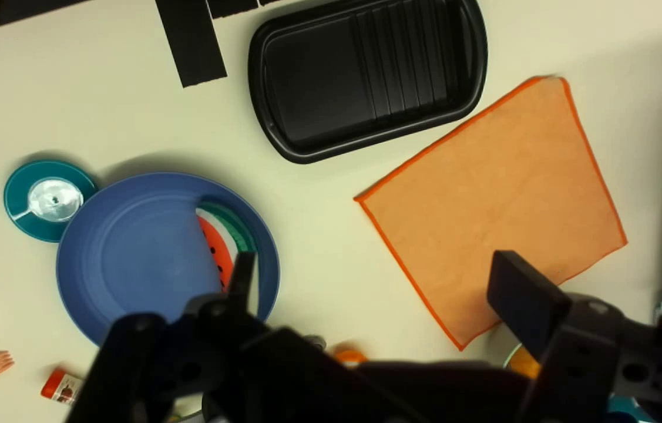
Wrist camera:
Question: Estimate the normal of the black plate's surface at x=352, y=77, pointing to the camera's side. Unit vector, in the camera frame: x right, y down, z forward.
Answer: (0.18, 0.31, -0.93)

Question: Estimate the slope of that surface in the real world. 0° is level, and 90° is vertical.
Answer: 1 degree

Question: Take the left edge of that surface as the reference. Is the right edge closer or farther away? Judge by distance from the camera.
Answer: farther away

